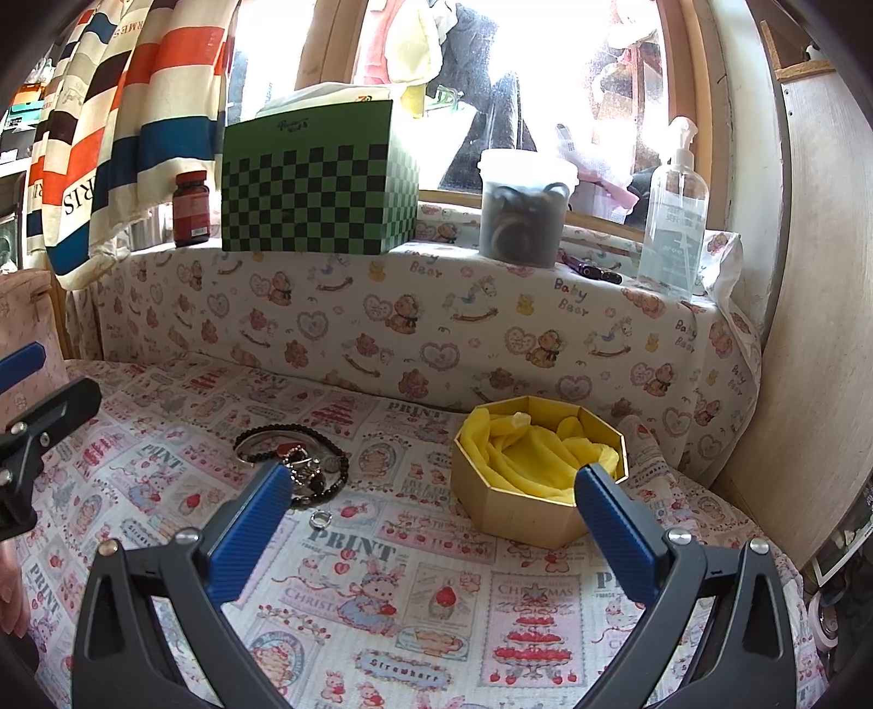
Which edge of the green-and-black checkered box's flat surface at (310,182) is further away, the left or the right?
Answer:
the left edge
